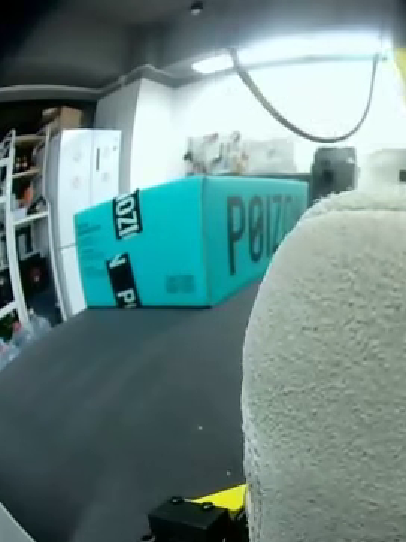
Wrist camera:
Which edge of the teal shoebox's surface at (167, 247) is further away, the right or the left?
the left edge
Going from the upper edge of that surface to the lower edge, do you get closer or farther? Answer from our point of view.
farther
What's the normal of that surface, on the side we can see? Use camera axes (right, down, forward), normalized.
[-0.53, 0.26, -0.81]
